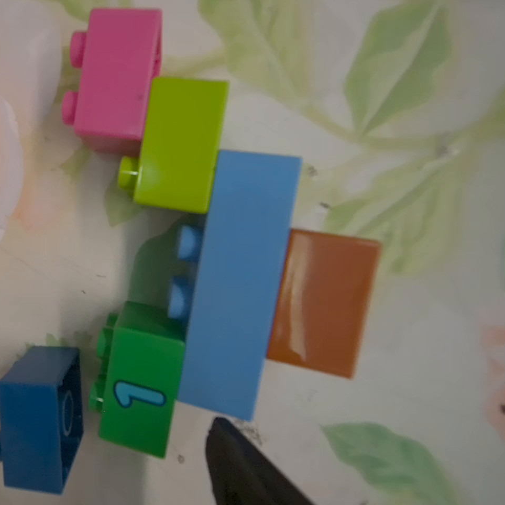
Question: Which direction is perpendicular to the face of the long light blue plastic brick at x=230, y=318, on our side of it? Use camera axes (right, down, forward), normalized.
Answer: x=0.19, y=0.11, z=-0.97

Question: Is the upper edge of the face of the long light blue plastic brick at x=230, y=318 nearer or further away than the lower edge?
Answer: nearer

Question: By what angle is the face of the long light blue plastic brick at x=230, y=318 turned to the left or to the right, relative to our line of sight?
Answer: to the right by 8°

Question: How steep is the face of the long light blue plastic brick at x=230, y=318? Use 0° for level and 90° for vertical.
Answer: 2°

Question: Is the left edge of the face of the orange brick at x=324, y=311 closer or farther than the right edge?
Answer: closer

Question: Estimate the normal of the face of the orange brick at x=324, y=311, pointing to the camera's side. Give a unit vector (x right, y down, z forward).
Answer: x=0.22, y=0.06, z=-0.97

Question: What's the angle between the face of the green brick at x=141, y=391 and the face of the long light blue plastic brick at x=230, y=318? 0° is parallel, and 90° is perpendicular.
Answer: 4°

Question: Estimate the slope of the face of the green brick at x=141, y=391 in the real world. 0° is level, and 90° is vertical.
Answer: 5°

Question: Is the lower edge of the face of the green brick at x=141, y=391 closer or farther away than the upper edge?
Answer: farther away

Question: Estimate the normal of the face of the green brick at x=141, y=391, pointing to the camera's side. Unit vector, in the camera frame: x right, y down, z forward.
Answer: x=0.13, y=0.11, z=-0.98

